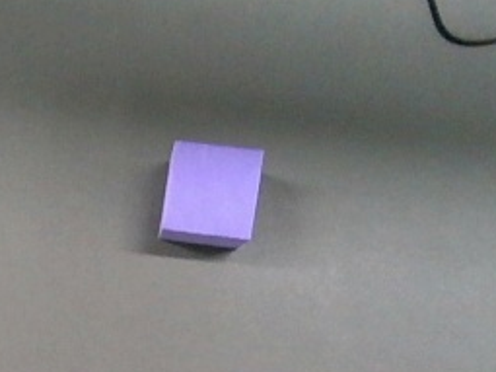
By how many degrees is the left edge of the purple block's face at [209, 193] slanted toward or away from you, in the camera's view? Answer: 5° toward
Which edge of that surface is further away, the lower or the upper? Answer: Upper
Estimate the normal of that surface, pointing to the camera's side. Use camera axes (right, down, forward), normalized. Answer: (0.14, -0.16, -0.98)
